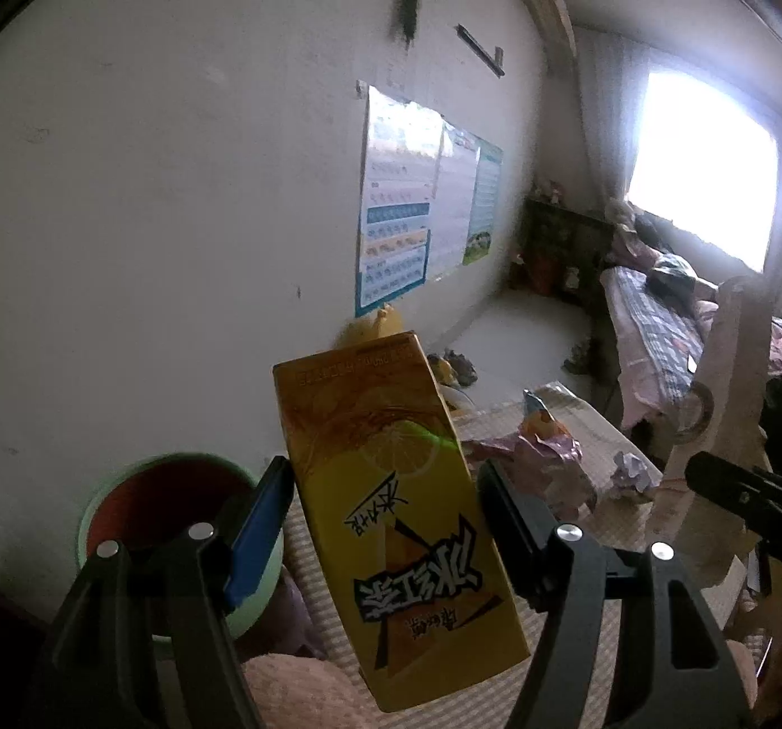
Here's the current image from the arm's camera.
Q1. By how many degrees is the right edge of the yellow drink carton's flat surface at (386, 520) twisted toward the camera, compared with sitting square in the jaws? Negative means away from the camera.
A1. 0

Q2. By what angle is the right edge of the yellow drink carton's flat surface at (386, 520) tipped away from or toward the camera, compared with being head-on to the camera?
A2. 1 degree away from the camera

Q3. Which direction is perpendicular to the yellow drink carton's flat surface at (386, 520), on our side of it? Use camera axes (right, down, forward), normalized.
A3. [0.02, -0.48, -0.88]

